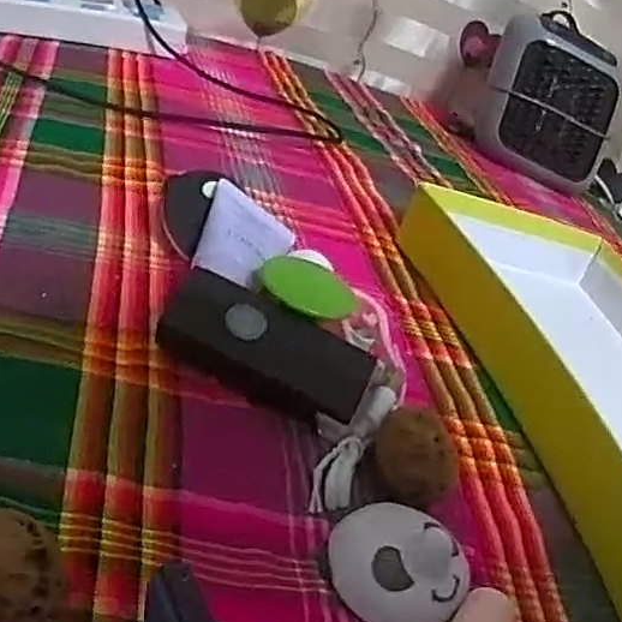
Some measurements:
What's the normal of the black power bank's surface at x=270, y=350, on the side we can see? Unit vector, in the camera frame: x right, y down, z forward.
(0.26, -0.62, -0.74)
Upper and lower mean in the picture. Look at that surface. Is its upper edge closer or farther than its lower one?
farther
